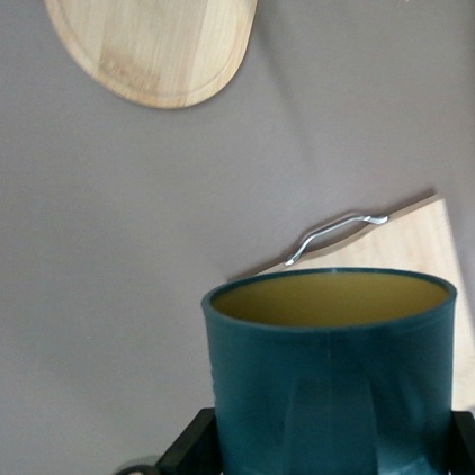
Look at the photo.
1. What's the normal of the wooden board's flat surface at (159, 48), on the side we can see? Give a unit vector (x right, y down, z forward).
[0.05, 0.38, -0.92]
